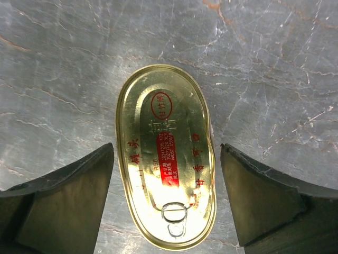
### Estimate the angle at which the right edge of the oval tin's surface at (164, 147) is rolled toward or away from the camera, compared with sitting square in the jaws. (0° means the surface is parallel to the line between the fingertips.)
toward by 1°

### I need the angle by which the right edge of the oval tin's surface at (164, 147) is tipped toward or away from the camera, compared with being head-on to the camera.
toward by 2°

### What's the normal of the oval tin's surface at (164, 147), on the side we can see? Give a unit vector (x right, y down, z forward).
x=-0.02, y=0.07, z=-1.00

